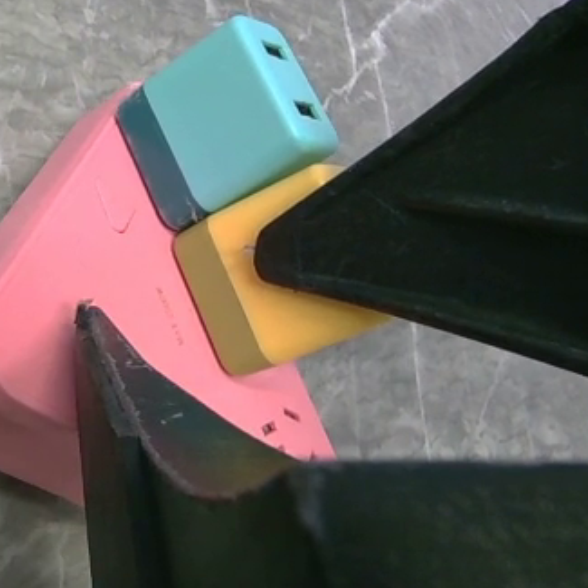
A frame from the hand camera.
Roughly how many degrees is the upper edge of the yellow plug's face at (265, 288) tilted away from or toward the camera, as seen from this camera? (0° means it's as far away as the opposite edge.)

7° toward the camera.

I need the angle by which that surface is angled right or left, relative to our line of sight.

11° left.

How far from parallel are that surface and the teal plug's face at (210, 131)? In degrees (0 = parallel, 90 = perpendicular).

13°.

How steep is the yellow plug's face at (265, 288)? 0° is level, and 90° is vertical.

65°.

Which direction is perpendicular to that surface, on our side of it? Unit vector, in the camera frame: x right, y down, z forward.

(-0.15, 0.12, -0.98)

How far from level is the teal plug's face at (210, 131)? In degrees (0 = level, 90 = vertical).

78°.

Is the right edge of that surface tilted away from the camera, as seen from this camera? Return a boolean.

False

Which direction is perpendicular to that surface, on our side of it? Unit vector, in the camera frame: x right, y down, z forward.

(-0.35, 0.17, -0.92)

